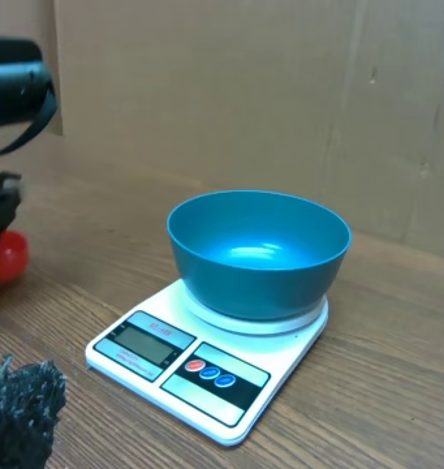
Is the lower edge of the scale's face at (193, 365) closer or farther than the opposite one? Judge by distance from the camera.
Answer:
Closer.
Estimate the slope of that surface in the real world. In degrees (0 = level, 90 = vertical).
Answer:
7°.
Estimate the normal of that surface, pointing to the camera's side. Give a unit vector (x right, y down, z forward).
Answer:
(-0.02, -0.85, -0.52)
